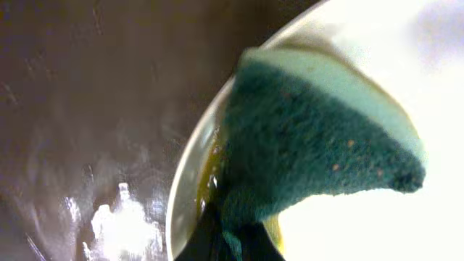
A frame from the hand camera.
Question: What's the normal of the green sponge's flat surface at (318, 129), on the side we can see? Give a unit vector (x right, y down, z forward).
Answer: (0.15, 0.14, -0.98)

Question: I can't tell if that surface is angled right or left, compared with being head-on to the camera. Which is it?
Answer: Right.

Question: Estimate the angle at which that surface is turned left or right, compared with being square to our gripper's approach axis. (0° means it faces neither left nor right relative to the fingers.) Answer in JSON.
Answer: {"direction": "right", "degrees": 9}

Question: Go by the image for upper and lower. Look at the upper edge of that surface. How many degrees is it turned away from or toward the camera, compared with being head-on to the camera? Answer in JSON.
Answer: {"direction": "toward", "degrees": 9}

